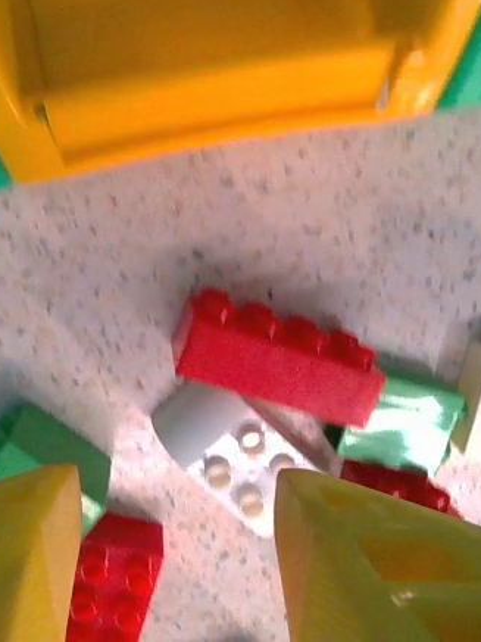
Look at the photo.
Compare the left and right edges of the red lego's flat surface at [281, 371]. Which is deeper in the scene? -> right
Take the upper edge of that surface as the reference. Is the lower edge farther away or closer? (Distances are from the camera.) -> farther away
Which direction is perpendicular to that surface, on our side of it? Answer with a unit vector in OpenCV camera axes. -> [0.15, 0.26, -0.95]
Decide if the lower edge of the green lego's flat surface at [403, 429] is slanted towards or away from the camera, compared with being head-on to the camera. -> away
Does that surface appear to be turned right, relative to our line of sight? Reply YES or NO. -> YES
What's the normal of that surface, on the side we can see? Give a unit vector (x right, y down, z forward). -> [0.17, 0.32, -0.93]
